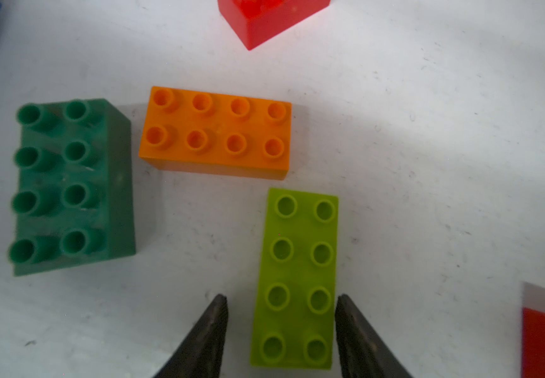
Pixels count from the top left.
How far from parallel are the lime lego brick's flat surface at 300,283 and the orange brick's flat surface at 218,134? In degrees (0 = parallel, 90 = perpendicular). 7°
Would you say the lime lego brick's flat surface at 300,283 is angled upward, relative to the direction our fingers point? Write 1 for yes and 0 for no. 1
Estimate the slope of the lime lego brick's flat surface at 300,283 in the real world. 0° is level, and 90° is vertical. 2°
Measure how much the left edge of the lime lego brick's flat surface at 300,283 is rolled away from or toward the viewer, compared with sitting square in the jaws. 5° toward the viewer
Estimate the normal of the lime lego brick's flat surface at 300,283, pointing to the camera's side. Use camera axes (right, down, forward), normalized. [0.05, -0.18, -0.98]
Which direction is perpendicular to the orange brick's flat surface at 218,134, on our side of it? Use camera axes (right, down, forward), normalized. [0.09, -0.06, -0.99]
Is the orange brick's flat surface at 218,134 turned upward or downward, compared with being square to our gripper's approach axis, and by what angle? 32° upward
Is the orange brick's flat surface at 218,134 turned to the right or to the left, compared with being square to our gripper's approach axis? to the right
